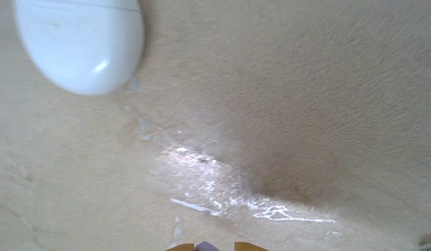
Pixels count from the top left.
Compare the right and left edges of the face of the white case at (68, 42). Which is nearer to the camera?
right
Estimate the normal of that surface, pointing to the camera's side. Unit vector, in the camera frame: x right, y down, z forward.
[-0.29, 0.27, -0.92]
